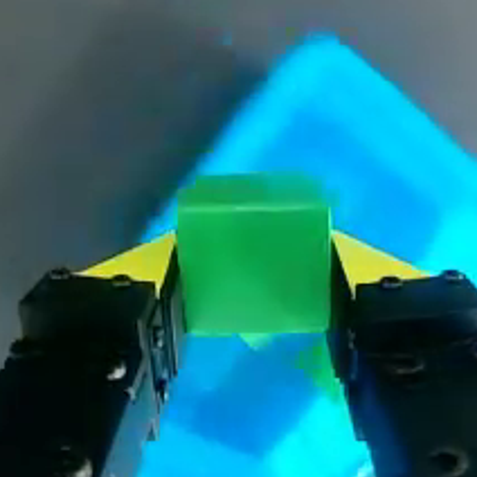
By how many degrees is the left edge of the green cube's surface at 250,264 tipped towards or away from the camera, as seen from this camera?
0°

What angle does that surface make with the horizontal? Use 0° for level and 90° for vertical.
13°

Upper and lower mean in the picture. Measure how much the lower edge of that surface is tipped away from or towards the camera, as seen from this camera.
22° away

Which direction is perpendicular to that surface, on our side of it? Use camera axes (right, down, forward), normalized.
(-0.03, 0.32, -0.95)

